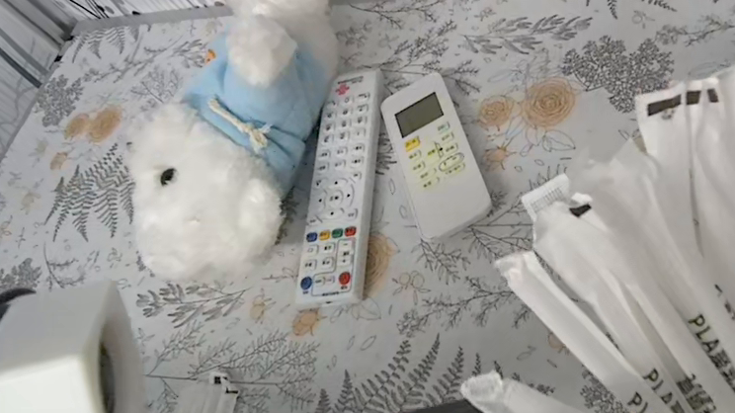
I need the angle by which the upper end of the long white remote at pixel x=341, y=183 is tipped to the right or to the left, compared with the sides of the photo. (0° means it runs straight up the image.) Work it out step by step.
Ends: upper x=357, y=66; lower x=324, y=303
Result: 8 degrees right
